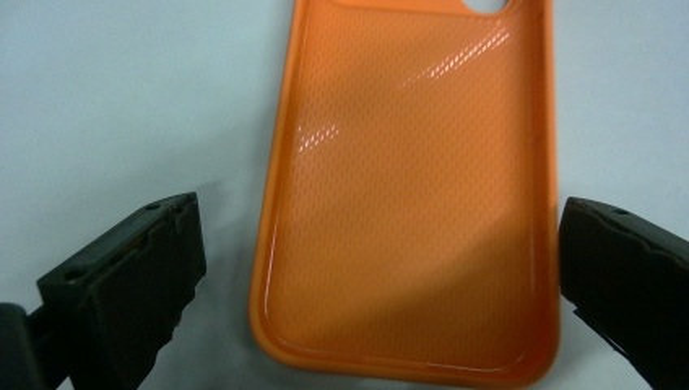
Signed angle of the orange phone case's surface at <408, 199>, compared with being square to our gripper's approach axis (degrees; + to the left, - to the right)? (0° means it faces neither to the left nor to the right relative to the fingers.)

1

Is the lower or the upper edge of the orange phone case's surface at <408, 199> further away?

the upper edge

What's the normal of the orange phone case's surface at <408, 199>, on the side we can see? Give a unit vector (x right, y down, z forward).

(-0.01, -0.22, -0.98)

